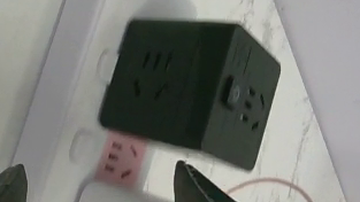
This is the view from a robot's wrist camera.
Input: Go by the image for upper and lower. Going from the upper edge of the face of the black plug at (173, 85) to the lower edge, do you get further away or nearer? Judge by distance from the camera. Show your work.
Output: Normal (right, down, forward): (-0.44, -0.27, -0.86)
Result: Nearer
